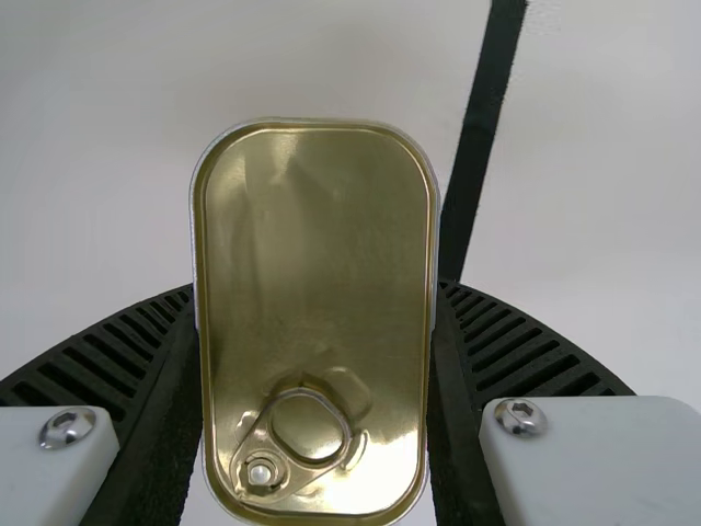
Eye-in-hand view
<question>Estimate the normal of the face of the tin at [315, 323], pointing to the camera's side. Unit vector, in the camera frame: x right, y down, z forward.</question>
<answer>[0.00, 0.06, -1.00]</answer>
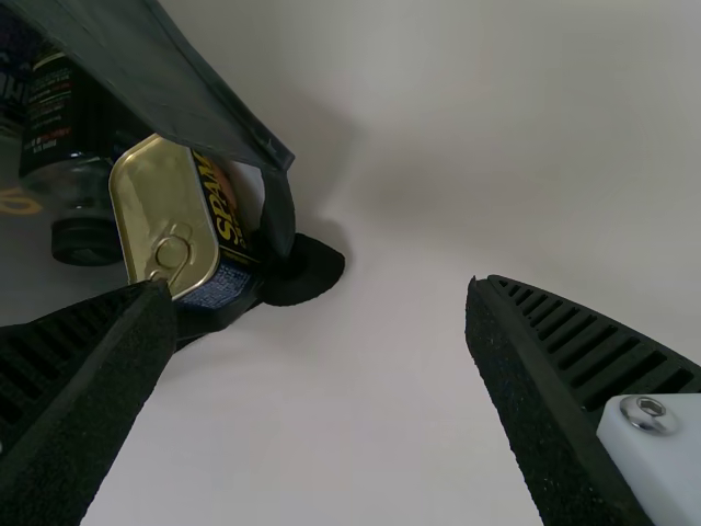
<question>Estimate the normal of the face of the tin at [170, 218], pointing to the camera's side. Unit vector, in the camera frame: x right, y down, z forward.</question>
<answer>[-0.27, -0.21, -0.94]</answer>
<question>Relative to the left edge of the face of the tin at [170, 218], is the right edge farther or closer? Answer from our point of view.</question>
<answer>Closer</answer>
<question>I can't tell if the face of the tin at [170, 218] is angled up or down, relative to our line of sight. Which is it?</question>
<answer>Up</answer>
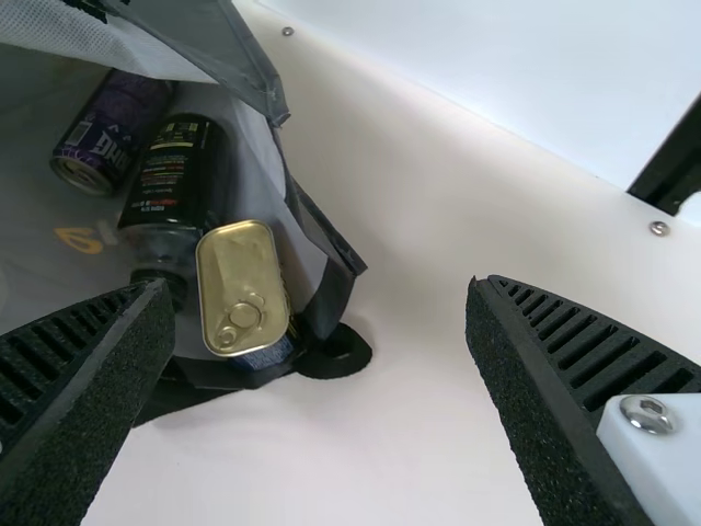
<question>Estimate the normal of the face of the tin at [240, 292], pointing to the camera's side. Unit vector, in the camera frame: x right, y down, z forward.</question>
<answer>[-0.05, -0.49, -0.87]</answer>
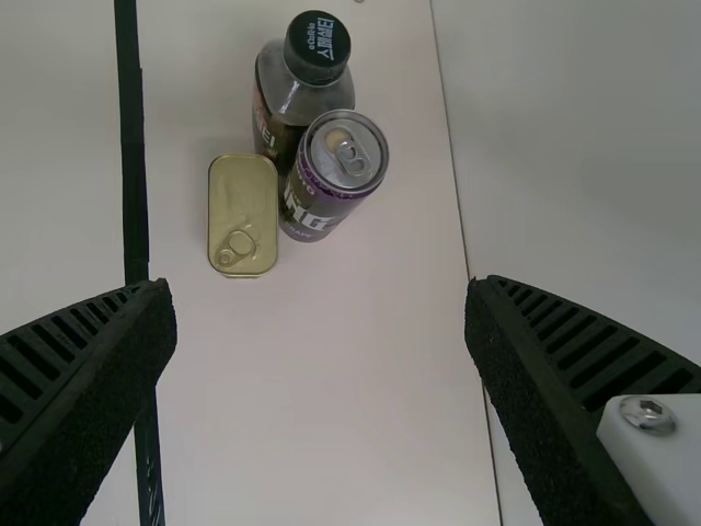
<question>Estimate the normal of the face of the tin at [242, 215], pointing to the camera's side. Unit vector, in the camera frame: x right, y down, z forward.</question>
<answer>[0.24, -0.11, -0.97]</answer>
